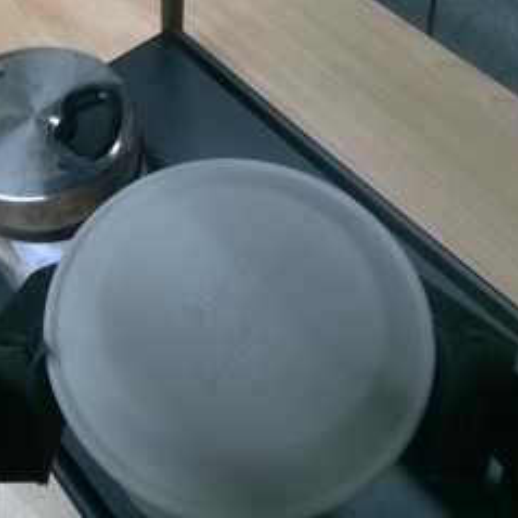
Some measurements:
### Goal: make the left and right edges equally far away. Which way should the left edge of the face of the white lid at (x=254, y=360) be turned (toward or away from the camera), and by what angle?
turn it 8° away from the camera

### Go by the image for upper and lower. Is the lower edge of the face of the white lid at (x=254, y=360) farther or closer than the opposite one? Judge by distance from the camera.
closer

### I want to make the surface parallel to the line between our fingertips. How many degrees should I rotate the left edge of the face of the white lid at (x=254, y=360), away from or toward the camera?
turn it 2° toward the camera

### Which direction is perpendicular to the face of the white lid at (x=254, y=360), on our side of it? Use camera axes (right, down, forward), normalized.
x=0.13, y=-0.50, z=-0.86

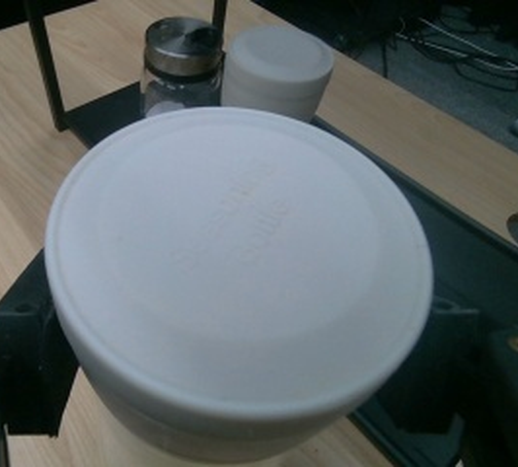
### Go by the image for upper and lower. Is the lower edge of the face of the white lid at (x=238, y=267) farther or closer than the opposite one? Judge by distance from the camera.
closer

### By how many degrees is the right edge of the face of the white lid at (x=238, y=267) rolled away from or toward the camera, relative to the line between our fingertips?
2° away

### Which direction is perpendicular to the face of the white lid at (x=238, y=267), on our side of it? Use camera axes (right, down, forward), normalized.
x=0.21, y=-0.58, z=-0.79

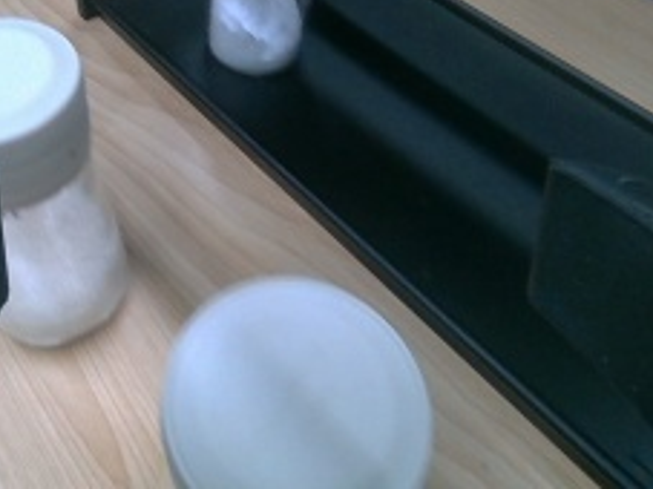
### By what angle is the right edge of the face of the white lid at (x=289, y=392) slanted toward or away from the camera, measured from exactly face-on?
5° away

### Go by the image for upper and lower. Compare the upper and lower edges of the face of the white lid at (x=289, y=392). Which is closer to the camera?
lower

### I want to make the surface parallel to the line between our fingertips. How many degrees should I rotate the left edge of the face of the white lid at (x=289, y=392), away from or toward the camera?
turn it 2° toward the camera

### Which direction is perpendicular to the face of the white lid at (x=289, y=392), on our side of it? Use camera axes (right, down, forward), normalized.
x=0.12, y=-0.56, z=-0.82

